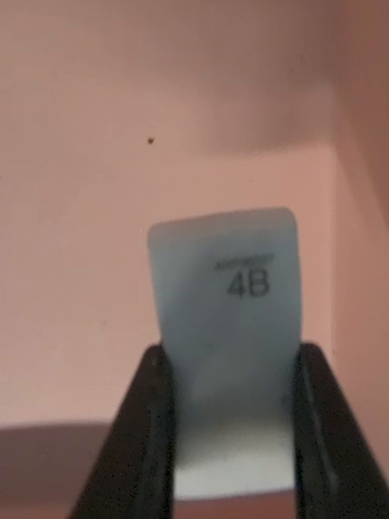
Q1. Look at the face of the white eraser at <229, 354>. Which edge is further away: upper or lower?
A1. the lower edge

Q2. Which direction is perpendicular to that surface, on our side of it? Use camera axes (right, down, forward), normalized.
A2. [0.04, 0.31, -0.95]

